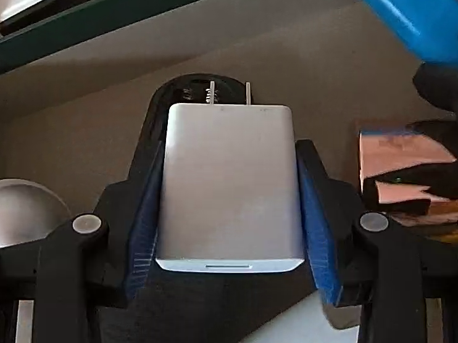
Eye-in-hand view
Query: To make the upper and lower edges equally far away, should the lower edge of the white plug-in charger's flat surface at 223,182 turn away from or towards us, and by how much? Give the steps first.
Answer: Normal (right, down, forward): (-0.01, -0.40, -0.92)
Result: turn it 22° away from us
